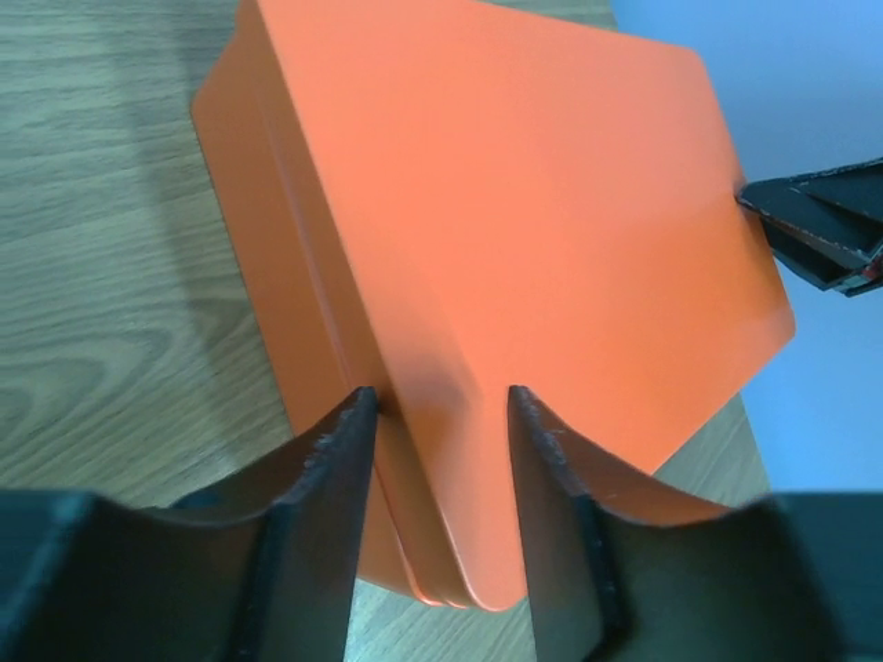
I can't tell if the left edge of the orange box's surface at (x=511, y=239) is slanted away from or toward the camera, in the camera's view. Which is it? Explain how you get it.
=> Normal (right, down, forward): [0.62, -0.22, -0.76]
Result: Toward.
